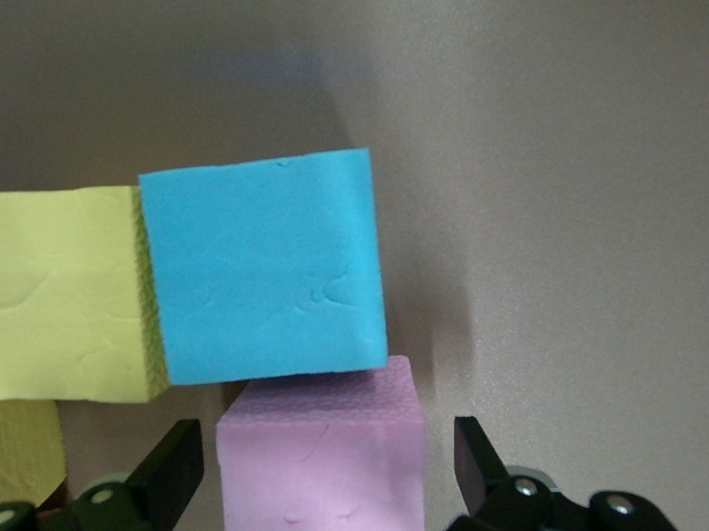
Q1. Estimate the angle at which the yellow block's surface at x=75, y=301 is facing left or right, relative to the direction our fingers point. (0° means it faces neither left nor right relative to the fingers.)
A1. Left by 2°.

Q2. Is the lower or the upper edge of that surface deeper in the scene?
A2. Lower.

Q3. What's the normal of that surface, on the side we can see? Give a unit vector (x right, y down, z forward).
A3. (-0.03, 0.10, -0.99)

